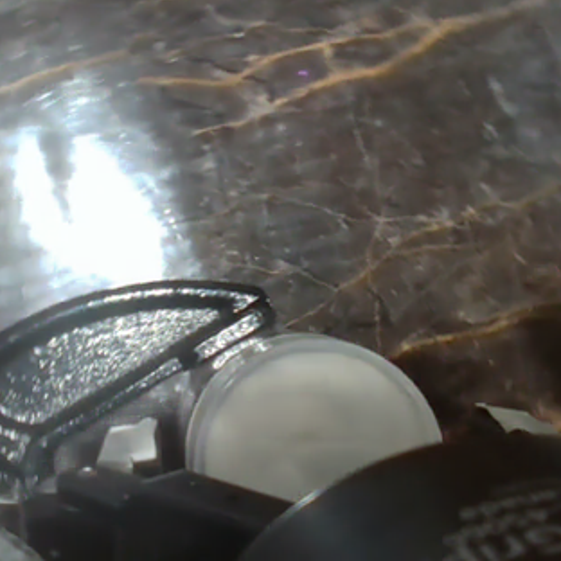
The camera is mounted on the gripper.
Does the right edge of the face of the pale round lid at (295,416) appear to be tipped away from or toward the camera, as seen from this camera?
Away
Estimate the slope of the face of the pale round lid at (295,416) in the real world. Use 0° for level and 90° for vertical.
6 deg
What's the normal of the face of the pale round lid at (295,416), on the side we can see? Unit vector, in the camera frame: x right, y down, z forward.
x=0.23, y=0.04, z=-0.97
